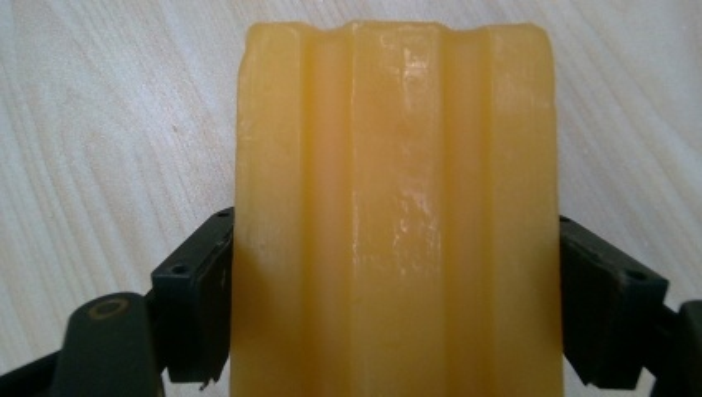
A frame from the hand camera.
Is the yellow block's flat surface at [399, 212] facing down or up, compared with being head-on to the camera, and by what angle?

1 degree up

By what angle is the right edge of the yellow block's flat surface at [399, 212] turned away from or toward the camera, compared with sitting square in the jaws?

1 degree toward the camera

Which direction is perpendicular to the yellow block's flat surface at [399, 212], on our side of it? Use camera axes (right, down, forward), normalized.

[-0.02, -0.06, -1.00]

